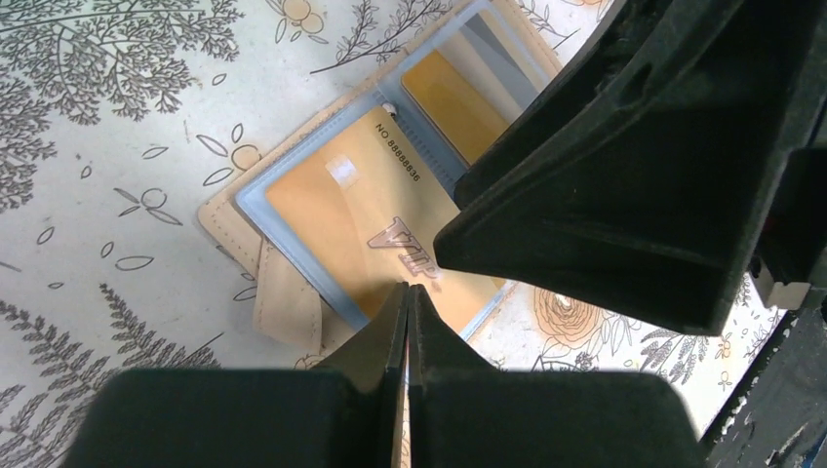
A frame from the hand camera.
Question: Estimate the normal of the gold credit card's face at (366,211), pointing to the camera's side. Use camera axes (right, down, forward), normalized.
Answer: [0.35, -0.11, -0.93]

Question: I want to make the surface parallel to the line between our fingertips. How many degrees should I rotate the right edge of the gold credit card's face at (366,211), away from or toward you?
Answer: Turn it 21° toward me.

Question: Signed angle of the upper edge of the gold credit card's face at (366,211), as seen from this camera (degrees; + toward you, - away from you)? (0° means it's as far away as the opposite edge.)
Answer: -9

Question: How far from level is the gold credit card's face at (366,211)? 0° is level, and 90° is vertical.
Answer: 1°.

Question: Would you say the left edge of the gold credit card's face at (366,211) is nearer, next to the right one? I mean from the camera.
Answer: Yep.

